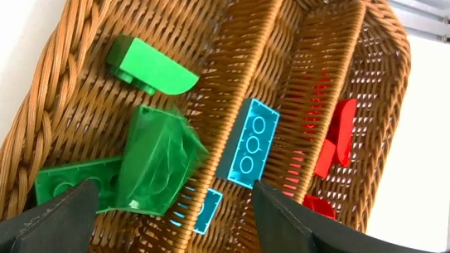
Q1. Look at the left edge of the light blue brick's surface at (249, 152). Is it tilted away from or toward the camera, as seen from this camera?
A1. toward

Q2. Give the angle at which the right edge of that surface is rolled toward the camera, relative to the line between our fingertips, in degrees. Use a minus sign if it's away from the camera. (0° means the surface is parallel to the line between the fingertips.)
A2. -26

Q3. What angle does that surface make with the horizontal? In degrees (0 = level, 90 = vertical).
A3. 5 deg

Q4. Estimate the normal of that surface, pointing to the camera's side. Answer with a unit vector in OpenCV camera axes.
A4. x=0.54, y=-0.04, z=-0.84

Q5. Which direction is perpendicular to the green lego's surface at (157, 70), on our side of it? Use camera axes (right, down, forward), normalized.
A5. x=0.57, y=0.23, z=-0.79

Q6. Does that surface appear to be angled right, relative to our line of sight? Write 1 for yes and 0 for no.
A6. 1

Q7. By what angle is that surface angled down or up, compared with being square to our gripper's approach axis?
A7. 31 deg up

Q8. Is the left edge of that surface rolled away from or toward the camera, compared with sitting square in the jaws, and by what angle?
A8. 28 deg toward

